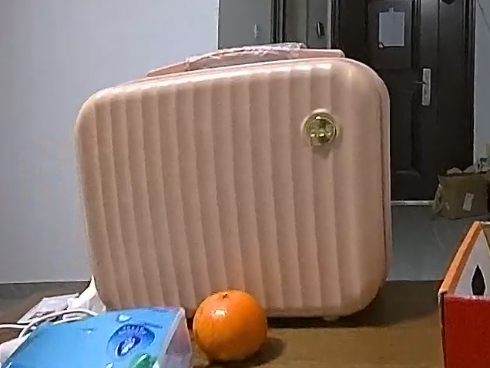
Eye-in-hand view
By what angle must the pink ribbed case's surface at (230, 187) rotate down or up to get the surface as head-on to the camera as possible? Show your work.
Normal (right, down, forward): [-0.32, 0.15, -0.93]
Result: turn it 10° up
